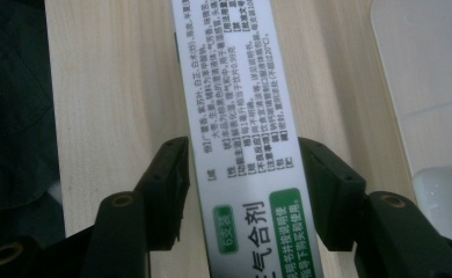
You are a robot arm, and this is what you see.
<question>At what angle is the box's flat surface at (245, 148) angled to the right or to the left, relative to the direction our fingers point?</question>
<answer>right by 1°</answer>
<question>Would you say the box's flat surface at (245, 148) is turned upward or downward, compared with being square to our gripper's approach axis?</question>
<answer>up</answer>
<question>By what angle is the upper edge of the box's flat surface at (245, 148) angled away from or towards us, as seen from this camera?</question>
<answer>away by 4°</answer>
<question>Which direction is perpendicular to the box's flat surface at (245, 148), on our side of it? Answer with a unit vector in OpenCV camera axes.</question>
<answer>x=0.06, y=-0.11, z=-0.99</answer>
